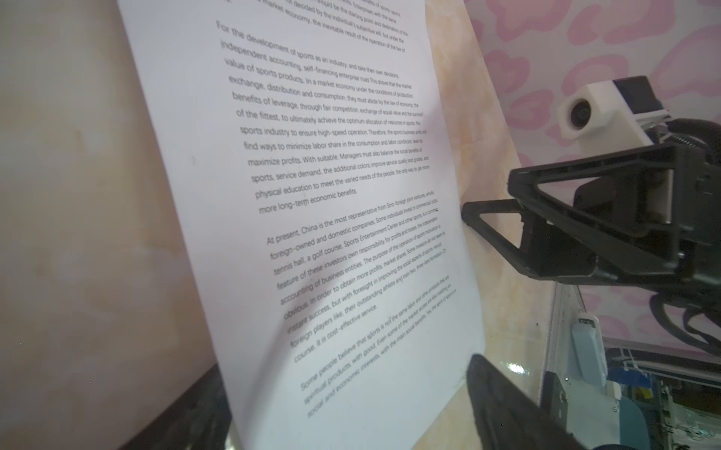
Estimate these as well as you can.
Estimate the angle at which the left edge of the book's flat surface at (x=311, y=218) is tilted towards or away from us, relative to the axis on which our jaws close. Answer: 39 degrees towards us
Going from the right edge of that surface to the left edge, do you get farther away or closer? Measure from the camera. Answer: closer
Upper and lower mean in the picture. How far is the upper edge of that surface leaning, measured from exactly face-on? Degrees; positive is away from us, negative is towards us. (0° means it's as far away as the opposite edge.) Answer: 7
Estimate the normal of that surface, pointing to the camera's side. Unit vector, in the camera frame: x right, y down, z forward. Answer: (0.66, -0.09, -0.74)
